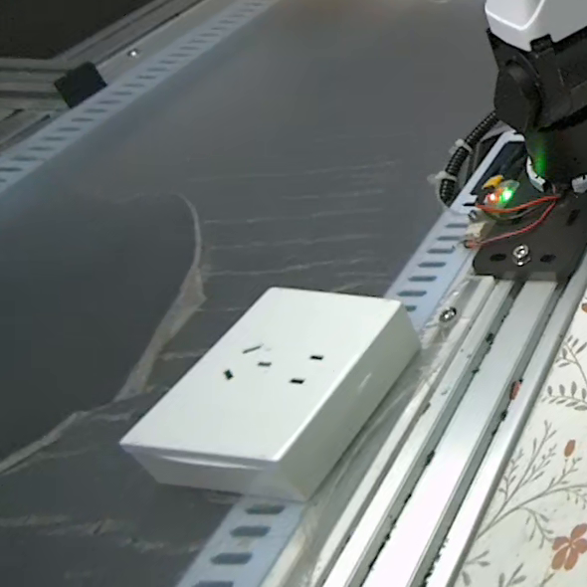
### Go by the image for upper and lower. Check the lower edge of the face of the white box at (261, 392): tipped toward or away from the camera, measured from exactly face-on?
Toward the camera

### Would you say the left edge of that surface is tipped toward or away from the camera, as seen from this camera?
Away from the camera

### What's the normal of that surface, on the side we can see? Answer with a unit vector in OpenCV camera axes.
(-0.39, -0.65, -0.65)

